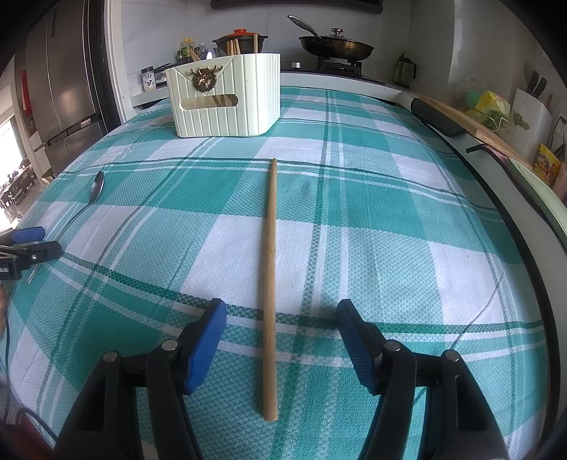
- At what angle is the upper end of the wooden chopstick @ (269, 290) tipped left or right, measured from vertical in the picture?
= right by 1 degree
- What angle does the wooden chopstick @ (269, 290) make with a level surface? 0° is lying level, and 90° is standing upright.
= 0 degrees
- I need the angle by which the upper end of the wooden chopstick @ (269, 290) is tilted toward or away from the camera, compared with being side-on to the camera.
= away from the camera by 42 degrees
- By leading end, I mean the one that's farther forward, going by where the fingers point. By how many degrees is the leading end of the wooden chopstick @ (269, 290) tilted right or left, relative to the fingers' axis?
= left by 1 degree
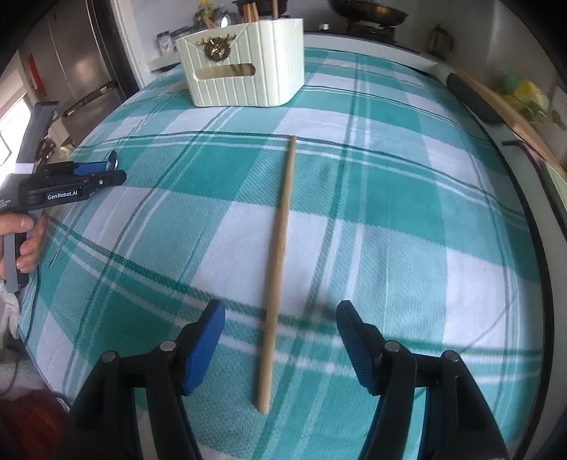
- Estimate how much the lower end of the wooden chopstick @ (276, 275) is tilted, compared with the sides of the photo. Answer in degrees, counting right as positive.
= -7
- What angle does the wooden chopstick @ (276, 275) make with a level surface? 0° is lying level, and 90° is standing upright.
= 1 degree
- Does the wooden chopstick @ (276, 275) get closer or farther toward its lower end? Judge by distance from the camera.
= closer
